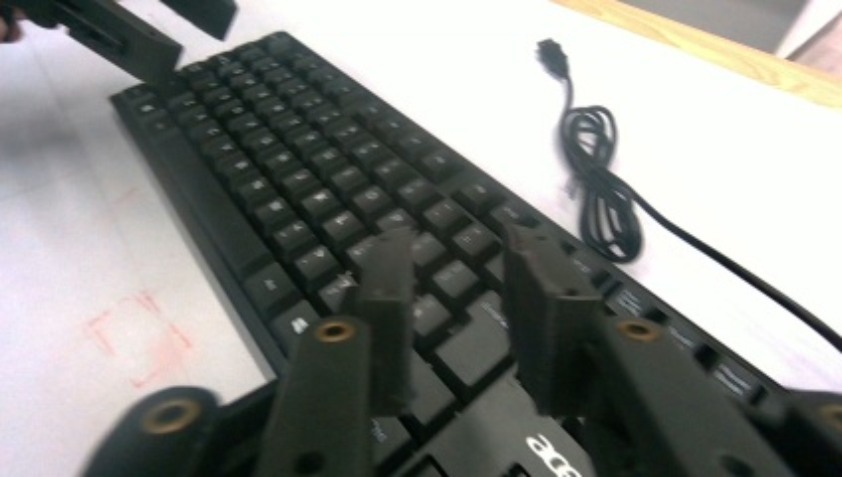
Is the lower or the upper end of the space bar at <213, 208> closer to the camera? the lower end
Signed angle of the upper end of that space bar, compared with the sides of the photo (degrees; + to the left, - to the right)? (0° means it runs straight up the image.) 36
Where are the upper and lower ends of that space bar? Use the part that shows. <164, 141> and <257, 270>
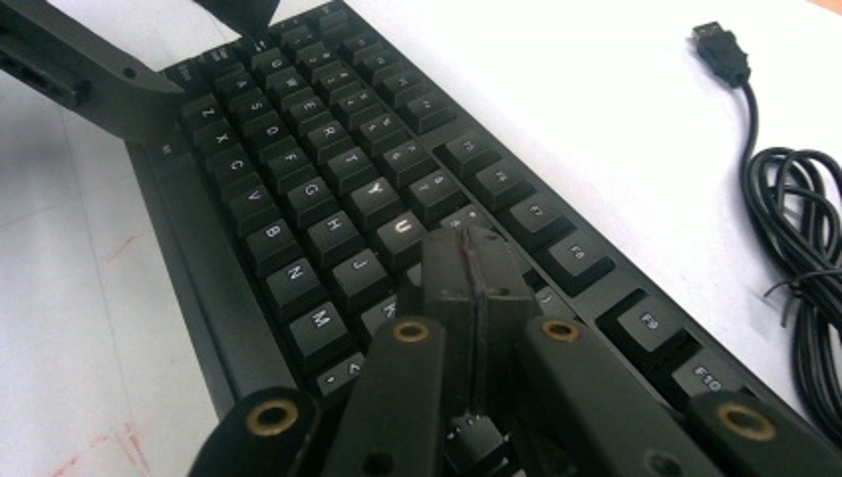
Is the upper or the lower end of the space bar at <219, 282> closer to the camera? the lower end
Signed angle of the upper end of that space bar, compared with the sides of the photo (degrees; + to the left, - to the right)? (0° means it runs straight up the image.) 22
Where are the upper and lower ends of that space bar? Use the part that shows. <170, 159> and <268, 401>
